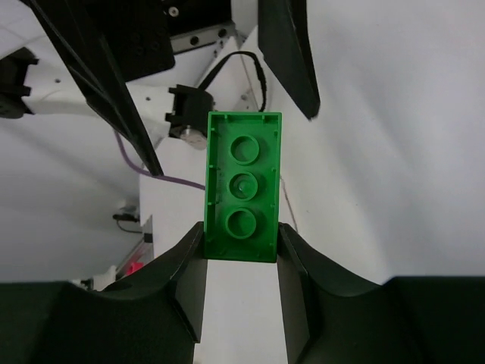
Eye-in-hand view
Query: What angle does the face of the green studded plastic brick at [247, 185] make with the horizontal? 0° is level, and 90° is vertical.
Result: 45°
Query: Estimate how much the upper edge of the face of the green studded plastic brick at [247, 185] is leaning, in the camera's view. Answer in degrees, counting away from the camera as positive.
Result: 5
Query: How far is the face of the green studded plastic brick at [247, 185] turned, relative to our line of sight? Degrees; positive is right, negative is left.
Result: -7
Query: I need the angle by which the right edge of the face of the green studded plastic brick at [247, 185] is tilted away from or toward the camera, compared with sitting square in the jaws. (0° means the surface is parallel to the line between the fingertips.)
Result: 8° toward the camera
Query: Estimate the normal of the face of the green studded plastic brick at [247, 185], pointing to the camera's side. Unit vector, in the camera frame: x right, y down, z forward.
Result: (-0.14, -0.10, -0.98)
